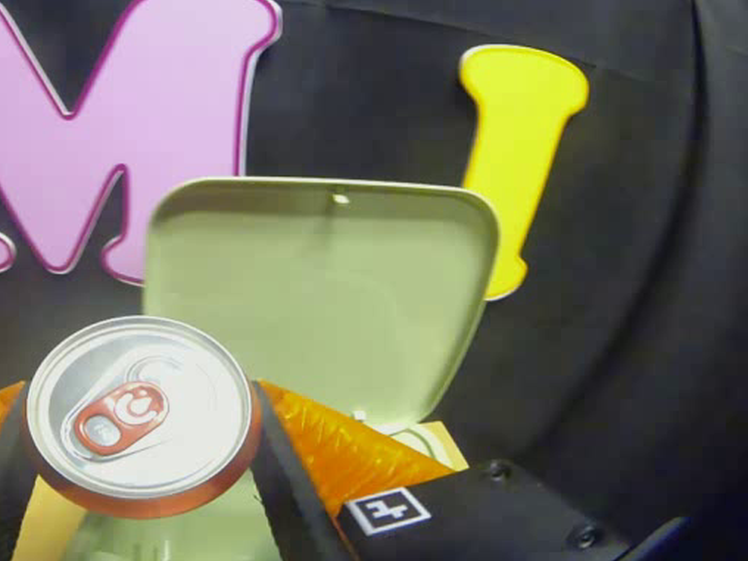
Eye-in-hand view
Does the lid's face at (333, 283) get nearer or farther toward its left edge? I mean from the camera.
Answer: Nearer
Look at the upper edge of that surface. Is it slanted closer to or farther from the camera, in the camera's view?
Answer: Closer to the camera
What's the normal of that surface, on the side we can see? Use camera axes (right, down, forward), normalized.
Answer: (0.26, 0.43, -0.86)
